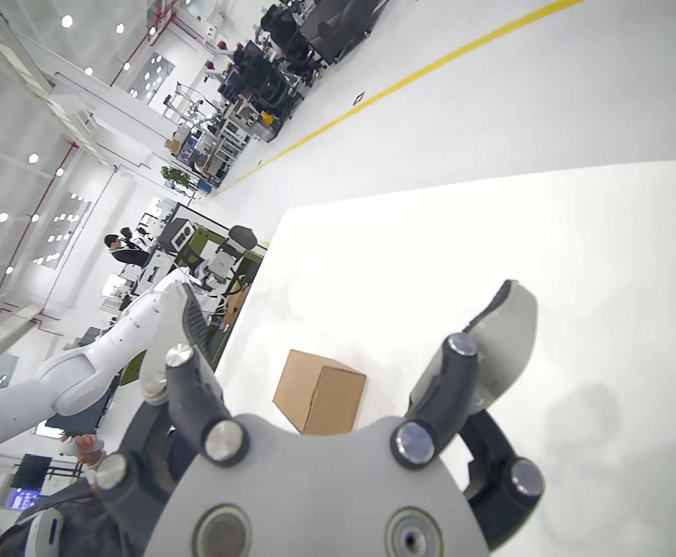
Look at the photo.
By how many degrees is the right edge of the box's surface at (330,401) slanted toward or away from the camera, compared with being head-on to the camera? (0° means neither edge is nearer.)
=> Away by 36°.
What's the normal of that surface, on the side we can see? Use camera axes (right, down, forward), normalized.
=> (0.57, 0.00, -0.82)
